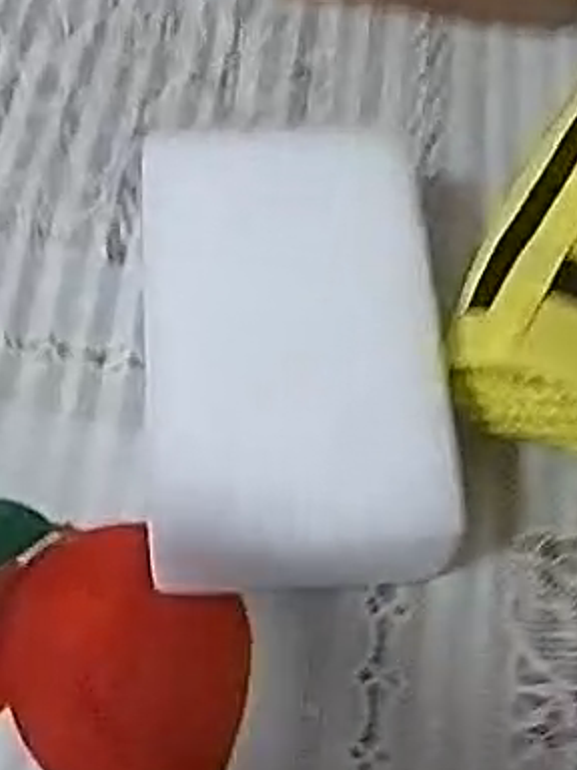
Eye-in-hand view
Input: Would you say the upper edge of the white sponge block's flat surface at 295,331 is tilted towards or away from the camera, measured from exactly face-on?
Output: Away
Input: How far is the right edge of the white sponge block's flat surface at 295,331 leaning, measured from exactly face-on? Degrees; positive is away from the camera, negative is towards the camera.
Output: 4
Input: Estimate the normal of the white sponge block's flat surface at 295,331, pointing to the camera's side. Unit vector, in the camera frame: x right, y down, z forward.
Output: [0.05, -0.38, -0.92]
